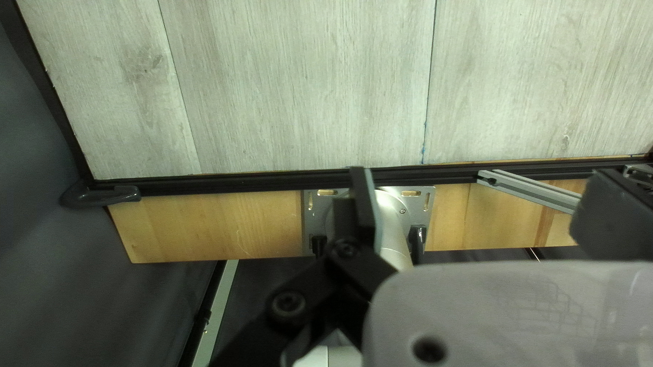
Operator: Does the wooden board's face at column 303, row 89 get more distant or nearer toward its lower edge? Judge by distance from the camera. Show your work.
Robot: Normal (right, down, forward): [-0.01, 0.50, -0.86]
Result: More distant
